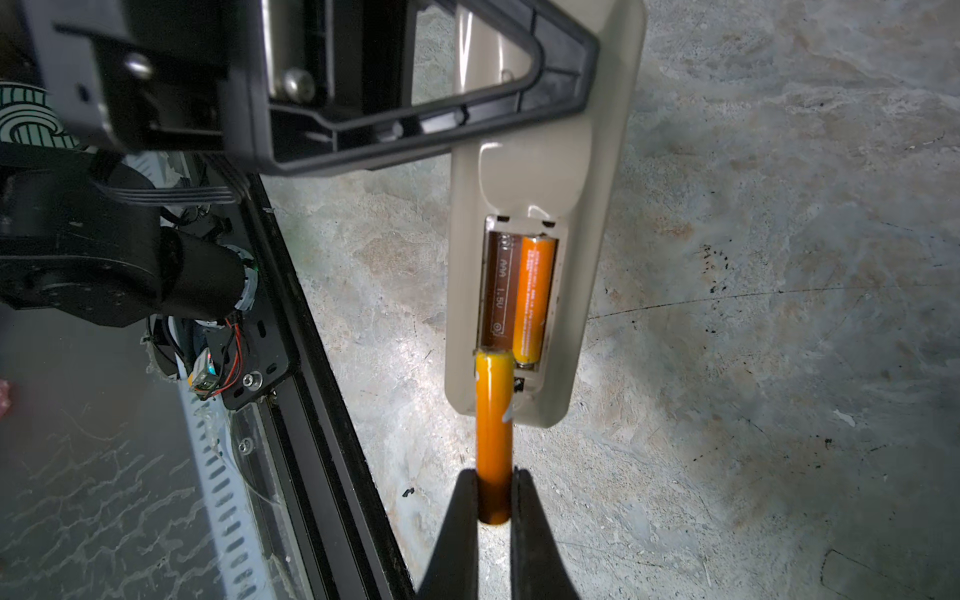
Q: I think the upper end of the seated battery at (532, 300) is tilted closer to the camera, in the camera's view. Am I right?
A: yes
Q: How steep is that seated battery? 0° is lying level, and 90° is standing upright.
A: 35 degrees
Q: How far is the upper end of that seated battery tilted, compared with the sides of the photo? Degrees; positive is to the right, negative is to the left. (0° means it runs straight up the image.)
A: 7
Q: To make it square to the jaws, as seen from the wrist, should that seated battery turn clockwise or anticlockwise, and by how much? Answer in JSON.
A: {"turn": "anticlockwise", "degrees": 4}
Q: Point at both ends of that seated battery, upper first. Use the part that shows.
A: (540, 233) and (524, 367)
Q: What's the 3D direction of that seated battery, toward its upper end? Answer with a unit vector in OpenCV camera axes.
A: [0.05, -0.90, -0.43]
